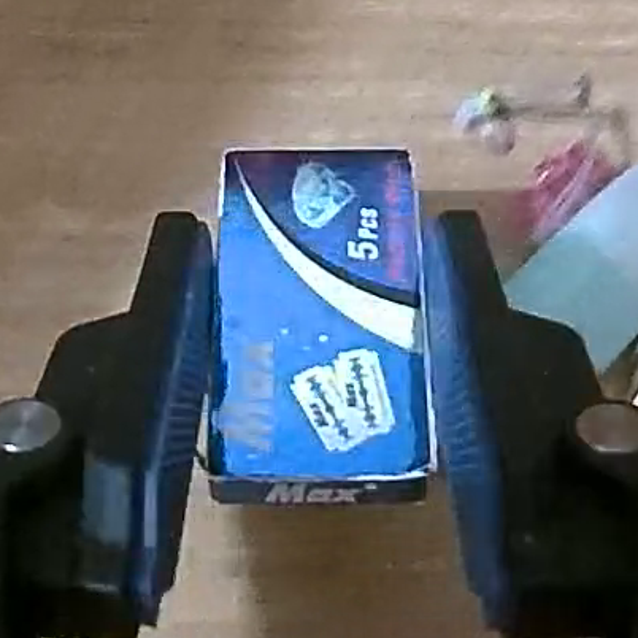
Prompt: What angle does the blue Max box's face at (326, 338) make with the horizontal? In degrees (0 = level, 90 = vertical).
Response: 11 deg

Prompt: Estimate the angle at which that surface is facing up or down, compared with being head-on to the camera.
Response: 21 deg up

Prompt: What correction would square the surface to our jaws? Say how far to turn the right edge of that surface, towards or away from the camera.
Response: Turn it 4 deg away from the camera

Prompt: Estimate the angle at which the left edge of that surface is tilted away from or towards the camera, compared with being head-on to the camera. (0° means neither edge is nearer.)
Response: 3 deg away

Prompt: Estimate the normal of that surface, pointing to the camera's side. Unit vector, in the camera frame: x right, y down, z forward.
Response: x=-0.06, y=-0.38, z=-0.92

